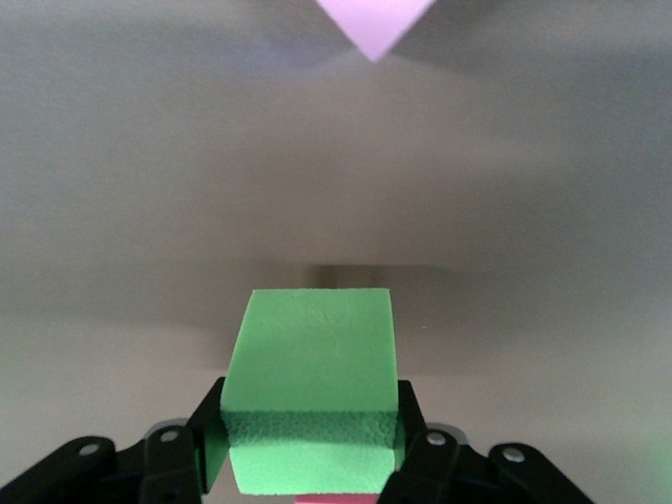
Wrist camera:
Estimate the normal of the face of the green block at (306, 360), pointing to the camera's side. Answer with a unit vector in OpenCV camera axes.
x=-0.02, y=-0.79, z=-0.61
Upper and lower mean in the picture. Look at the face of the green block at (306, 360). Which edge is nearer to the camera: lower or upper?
The lower edge
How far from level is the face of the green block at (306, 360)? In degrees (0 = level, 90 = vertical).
84°
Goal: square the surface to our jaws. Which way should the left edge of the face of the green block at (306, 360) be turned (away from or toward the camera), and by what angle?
0°
